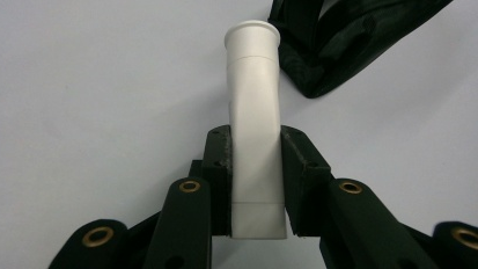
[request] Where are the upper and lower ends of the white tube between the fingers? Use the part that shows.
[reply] [252, 20] and [259, 238]
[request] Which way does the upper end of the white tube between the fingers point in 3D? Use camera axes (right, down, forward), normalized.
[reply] (-0.01, -0.95, 0.31)
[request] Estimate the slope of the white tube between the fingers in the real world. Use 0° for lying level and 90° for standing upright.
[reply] 11 deg
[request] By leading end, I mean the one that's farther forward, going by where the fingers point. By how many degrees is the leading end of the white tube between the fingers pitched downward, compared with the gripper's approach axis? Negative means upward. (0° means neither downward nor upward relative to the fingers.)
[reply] -53
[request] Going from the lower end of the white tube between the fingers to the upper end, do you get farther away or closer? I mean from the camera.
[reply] farther away
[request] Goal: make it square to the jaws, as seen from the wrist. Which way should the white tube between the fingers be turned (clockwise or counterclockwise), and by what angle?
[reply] 0 deg
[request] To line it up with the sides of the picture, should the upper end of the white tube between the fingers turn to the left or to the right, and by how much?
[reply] turn it 2 deg to the right
